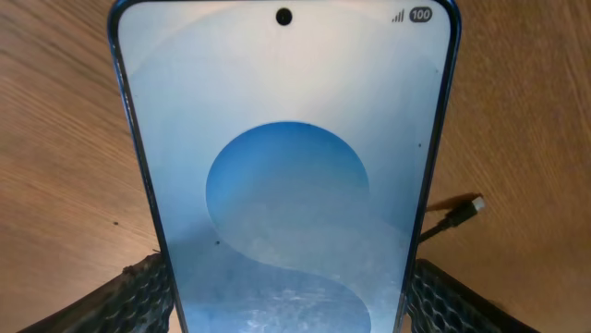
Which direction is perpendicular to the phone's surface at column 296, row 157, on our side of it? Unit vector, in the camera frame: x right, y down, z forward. x=0.00, y=0.40, z=-0.92
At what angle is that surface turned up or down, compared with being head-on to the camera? Down by 22 degrees
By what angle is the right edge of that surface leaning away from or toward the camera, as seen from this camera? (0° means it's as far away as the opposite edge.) 0 degrees
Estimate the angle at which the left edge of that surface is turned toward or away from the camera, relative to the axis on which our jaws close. 0 degrees
